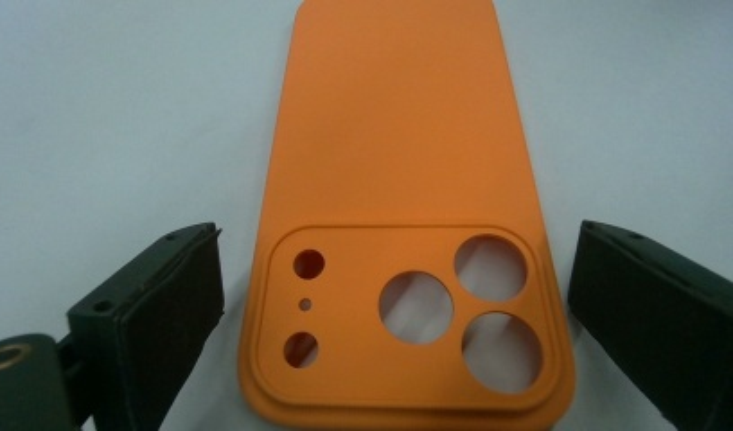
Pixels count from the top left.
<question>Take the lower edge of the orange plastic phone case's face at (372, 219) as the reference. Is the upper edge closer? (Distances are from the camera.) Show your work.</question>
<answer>Normal (right, down, forward): [-0.02, -0.49, -0.87]
Result: no</answer>
